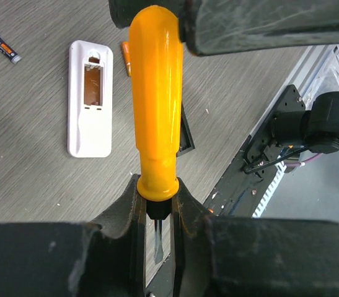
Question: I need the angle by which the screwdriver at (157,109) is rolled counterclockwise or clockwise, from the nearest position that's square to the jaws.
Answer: 0 deg

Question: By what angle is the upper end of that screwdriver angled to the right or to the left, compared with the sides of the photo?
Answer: 0 deg

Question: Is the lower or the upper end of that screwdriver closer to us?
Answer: upper

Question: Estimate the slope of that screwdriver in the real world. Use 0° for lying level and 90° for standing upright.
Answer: 25 deg

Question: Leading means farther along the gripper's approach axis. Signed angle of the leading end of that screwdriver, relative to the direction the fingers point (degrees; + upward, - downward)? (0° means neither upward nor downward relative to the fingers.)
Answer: 71

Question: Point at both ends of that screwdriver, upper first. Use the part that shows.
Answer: (157,5) and (157,202)

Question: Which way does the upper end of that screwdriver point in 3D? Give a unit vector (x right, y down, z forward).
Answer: (0.02, -0.86, -0.51)

